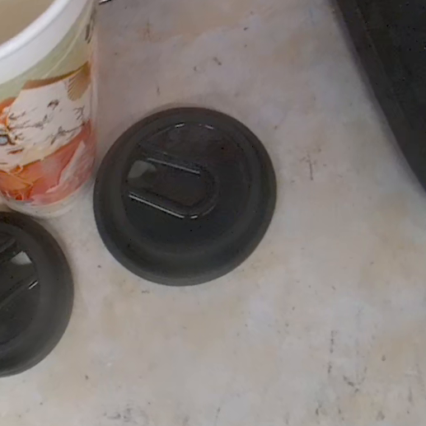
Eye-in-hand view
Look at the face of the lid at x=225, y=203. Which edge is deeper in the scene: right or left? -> Right
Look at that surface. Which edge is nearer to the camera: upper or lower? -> Lower
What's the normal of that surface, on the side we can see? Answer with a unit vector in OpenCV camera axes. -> x=0.16, y=-0.31, z=-0.94
